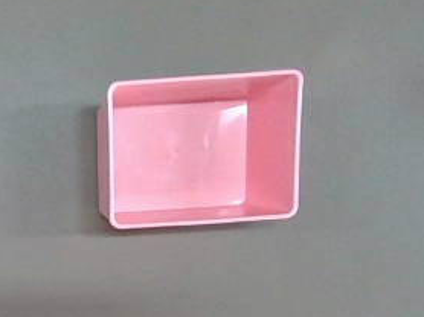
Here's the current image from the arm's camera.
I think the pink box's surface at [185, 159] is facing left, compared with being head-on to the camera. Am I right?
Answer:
no
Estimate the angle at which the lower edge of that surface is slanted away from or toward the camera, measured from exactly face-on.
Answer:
3 degrees toward the camera
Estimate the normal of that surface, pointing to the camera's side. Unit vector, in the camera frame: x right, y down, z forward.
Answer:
(0.39, -0.05, -0.92)
